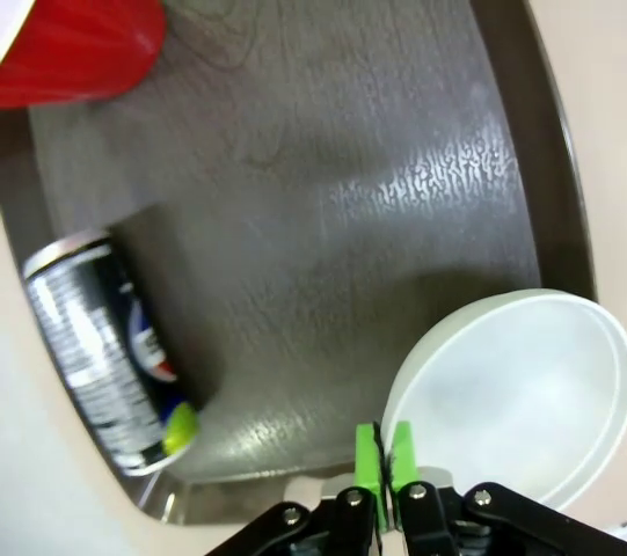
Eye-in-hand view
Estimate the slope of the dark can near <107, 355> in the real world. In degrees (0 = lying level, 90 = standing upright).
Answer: 4°
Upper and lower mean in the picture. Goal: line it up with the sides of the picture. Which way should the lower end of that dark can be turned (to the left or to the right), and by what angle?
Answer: turn it 25° left
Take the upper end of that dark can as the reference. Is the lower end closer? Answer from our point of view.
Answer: no
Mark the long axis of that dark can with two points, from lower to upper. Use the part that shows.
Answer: <166, 465> and <62, 240>
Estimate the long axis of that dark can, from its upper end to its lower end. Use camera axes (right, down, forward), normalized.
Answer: [0.34, 0.93, 0.16]
